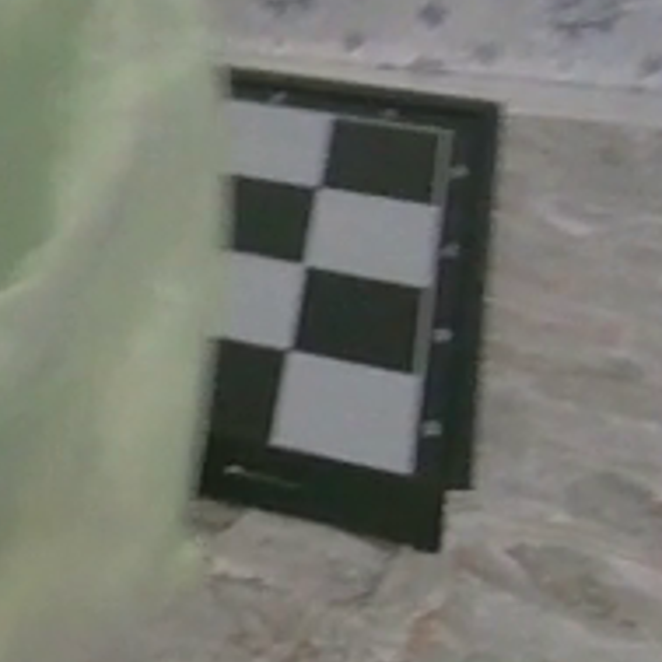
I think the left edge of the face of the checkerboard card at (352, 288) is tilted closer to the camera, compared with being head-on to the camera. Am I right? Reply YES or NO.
YES
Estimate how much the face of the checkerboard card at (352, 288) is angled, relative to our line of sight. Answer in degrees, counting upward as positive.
40
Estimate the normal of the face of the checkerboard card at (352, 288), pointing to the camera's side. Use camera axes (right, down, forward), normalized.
[0.19, -0.61, -0.77]
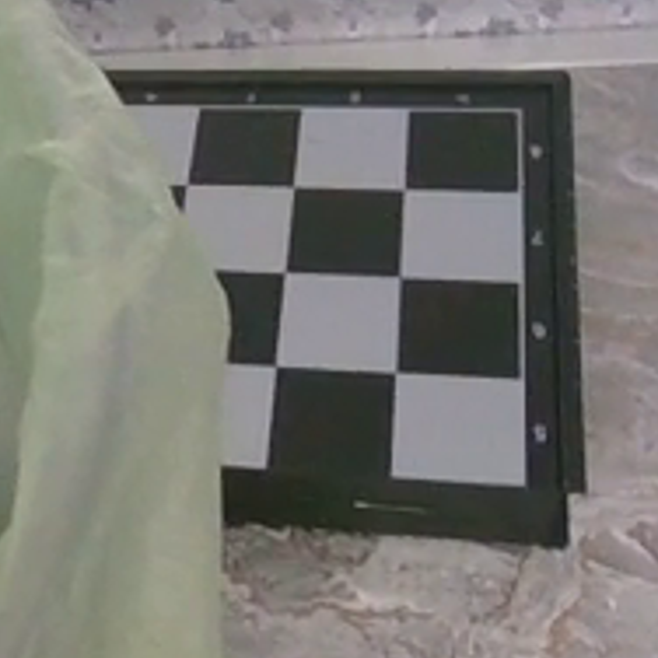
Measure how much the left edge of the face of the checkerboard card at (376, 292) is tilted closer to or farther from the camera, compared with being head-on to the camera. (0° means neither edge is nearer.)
2° closer to the camera.
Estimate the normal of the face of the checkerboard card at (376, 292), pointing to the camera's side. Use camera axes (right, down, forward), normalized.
[0.00, -0.57, -0.82]
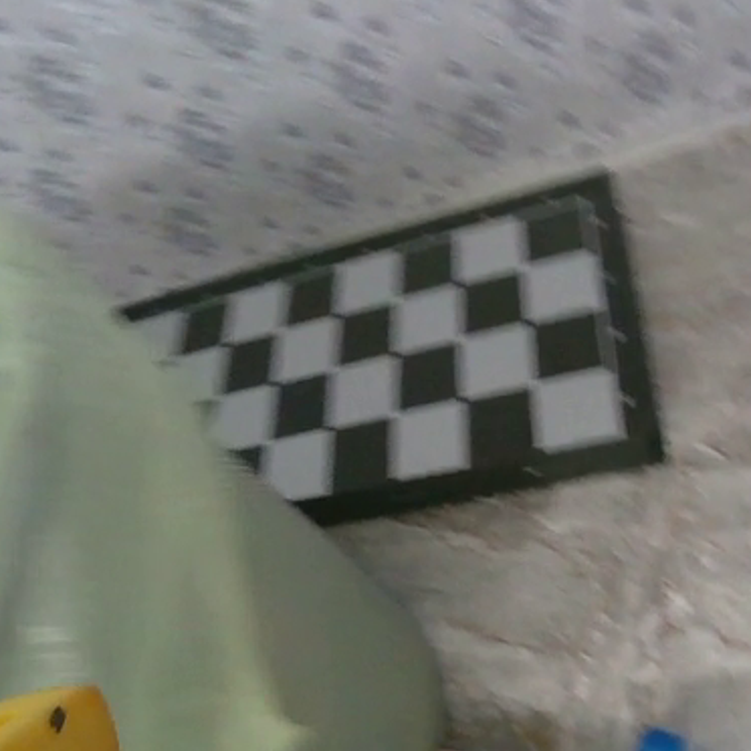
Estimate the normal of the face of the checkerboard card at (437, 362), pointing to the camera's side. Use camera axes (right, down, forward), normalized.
[-0.43, -0.50, -0.75]
